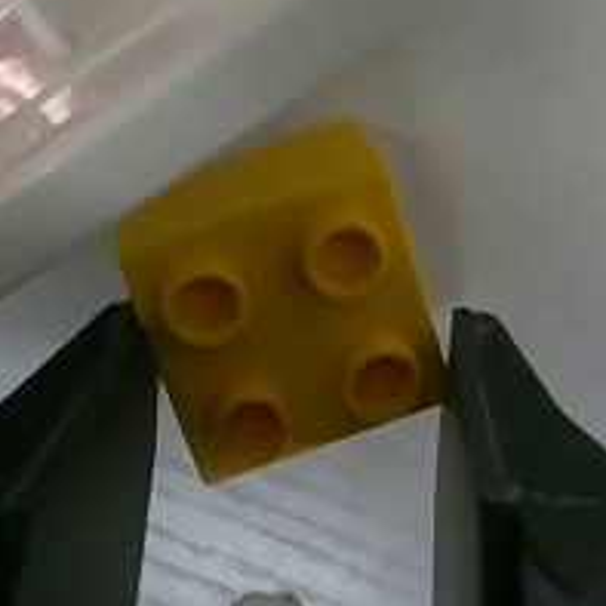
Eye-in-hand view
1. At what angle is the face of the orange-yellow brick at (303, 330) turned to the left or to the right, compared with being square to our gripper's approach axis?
6 degrees right
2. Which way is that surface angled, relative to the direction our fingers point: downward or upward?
up
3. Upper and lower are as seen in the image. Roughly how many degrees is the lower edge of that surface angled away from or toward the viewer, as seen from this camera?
23 degrees away
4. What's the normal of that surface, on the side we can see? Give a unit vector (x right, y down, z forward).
[0.07, 0.37, -0.93]
